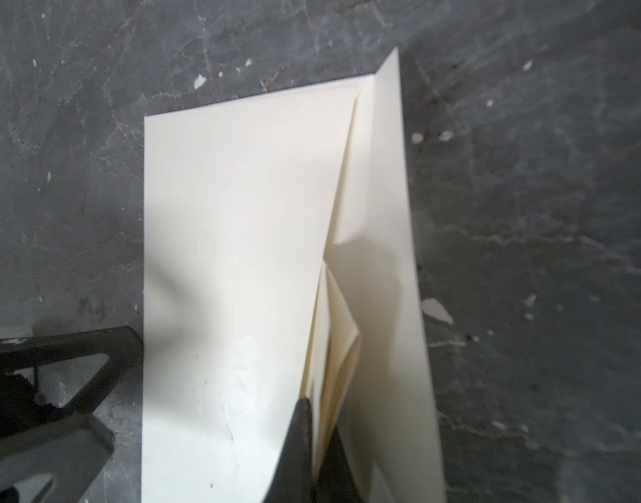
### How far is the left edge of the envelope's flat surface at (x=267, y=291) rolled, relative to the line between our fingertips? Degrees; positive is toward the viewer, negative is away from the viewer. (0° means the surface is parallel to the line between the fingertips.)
-27

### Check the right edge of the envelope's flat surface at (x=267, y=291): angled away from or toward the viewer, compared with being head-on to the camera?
toward the viewer

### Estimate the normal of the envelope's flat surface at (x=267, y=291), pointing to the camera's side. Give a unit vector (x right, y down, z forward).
[-0.43, 0.04, -0.90]

